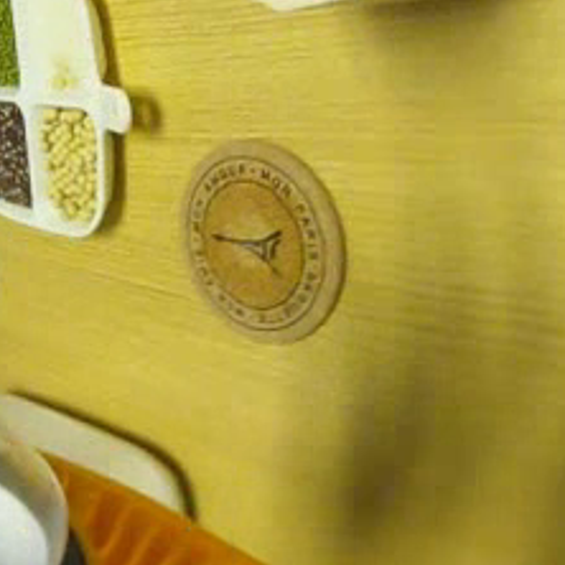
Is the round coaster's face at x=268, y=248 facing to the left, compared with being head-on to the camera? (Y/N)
Y
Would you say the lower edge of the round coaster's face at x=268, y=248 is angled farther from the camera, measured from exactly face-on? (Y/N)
Y
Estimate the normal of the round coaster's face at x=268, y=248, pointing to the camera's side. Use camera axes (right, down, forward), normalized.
x=-0.71, y=0.23, z=-0.67
